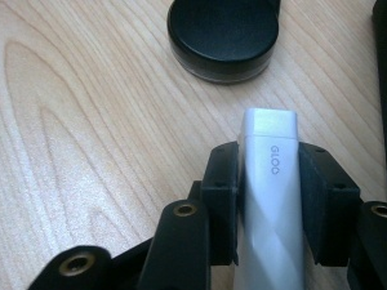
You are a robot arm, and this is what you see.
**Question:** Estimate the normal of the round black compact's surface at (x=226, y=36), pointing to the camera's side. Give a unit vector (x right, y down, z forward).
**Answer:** [-0.04, -0.38, -0.92]

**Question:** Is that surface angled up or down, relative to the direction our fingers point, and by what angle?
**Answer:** up by 39°

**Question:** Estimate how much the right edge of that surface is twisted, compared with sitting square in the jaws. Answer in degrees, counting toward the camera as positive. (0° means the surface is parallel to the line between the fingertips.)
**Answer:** -6

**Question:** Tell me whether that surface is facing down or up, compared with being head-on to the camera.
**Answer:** up

